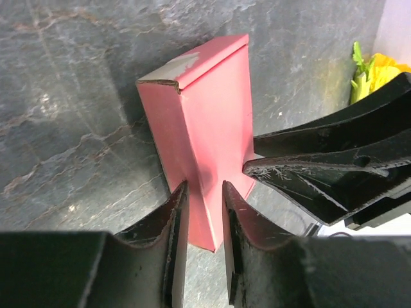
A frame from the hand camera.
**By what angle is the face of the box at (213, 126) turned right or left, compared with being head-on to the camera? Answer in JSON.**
{"direction": "right", "degrees": 61}

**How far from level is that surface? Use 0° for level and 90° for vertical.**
9°.

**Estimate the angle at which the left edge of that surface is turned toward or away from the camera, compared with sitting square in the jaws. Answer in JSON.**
{"direction": "toward", "degrees": 59}

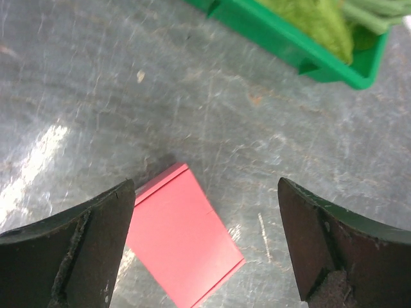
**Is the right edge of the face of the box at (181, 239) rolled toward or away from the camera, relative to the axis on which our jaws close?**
Away.

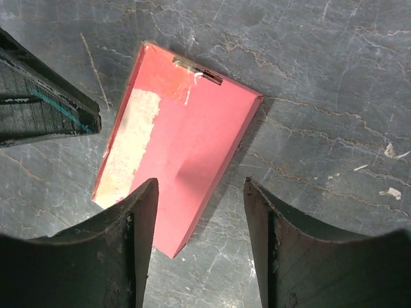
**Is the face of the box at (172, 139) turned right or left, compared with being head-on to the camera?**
Left.

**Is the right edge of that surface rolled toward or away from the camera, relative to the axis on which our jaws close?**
Toward.

